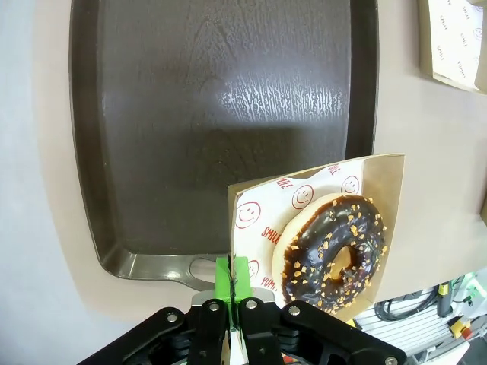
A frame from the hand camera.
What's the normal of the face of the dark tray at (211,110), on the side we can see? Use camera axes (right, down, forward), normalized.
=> (0.11, 0.33, -0.94)
